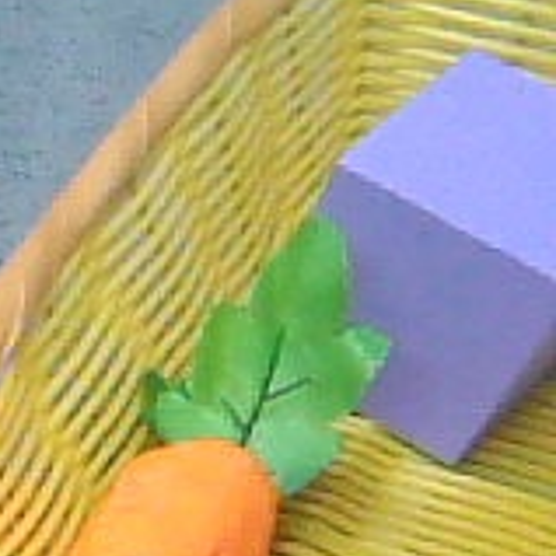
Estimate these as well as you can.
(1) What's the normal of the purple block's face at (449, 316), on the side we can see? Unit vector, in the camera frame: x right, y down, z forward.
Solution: x=-0.47, y=0.49, z=-0.73
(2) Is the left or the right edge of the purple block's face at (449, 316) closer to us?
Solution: right
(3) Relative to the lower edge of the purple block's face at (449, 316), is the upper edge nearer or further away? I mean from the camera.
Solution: nearer
